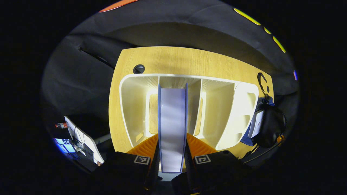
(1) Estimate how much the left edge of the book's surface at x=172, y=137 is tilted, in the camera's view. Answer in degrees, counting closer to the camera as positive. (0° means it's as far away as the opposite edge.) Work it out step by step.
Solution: Normal (right, down, forward): (0.01, -0.14, -0.99)
Result: 0
